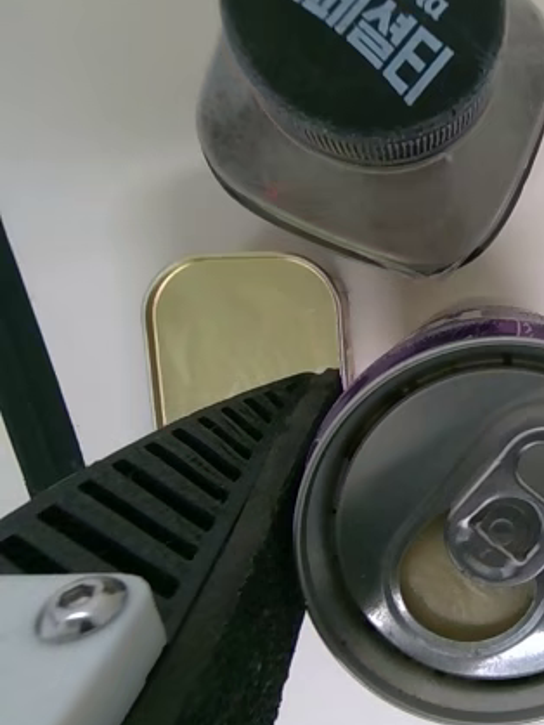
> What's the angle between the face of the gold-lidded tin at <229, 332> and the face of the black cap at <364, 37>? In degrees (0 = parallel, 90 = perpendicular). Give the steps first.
Normal (right, down, forward): (-0.23, 0.14, -0.96)
Other normal: (-0.22, 0.16, -0.96)
Result: 1 degree
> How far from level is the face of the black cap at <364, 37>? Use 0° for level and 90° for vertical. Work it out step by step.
Normal (right, down, forward): (-0.22, 0.16, -0.96)
Up: (-0.20, 0.10, -0.98)
Result: 4 degrees
